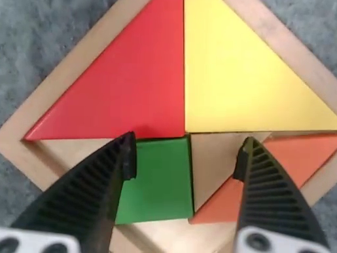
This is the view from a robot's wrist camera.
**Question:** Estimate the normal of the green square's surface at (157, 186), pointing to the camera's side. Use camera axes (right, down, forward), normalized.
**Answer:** [-0.04, 0.21, -0.98]

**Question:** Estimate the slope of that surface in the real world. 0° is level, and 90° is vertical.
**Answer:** 3°.

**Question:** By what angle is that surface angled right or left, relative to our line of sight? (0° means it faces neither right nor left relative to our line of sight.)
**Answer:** Left by 5°.

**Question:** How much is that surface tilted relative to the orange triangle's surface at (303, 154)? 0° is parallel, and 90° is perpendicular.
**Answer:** 3°.

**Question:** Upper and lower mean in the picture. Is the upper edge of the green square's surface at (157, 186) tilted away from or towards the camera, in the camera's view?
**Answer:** Towards the camera.

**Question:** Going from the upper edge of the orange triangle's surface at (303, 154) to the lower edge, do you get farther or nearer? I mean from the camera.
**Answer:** Farther.

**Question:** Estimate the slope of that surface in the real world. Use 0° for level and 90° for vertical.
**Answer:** 3°.

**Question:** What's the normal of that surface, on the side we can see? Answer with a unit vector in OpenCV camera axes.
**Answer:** [-0.01, 0.25, -0.97]

